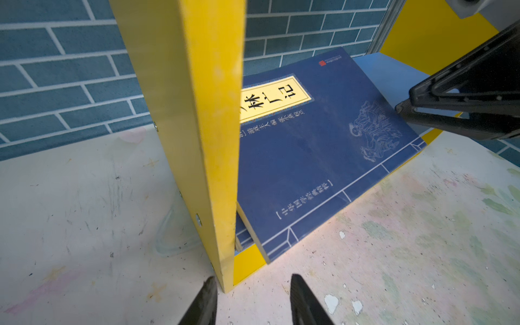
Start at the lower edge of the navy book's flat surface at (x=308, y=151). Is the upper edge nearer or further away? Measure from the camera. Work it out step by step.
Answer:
Normal (right, down, forward): x=0.15, y=-0.53, z=-0.83
Result: Further away
